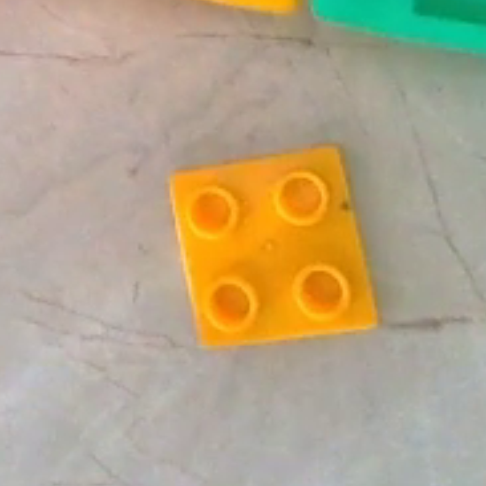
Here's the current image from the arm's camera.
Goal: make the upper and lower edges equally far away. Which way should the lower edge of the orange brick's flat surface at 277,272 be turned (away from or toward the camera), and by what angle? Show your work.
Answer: Normal (right, down, forward): [-0.14, 0.04, -0.99]
Result: turn it toward the camera by 4°
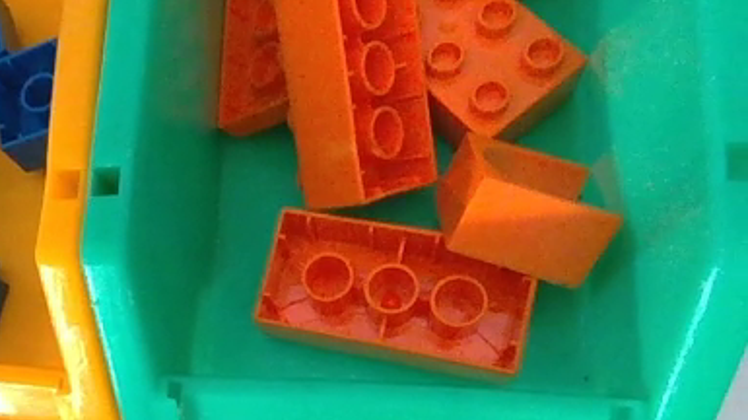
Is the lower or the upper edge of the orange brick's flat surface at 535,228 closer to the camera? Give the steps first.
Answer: Normal (right, down, forward): [-0.07, 0.54, -0.84]
Result: upper
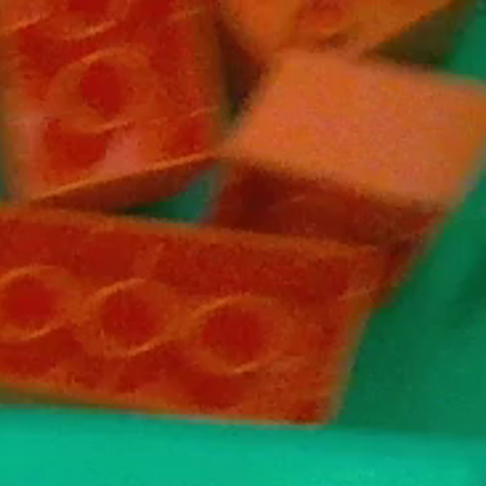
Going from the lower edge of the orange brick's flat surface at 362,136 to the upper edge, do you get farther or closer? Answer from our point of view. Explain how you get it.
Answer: Normal (right, down, forward): [0.10, -0.45, -0.89]
Result: farther
